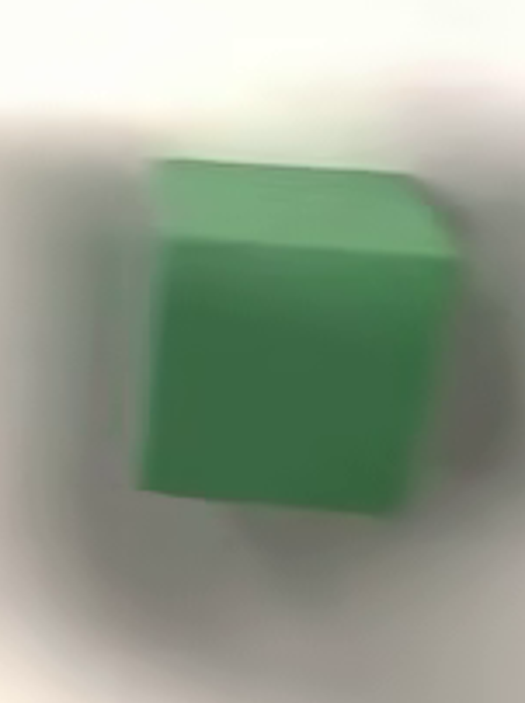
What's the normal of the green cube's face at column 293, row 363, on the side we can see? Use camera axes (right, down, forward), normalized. (0.07, 0.38, -0.92)
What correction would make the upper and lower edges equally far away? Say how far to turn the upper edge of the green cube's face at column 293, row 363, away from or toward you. turn it 23° away from me
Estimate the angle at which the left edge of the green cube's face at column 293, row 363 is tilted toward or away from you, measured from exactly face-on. 6° toward
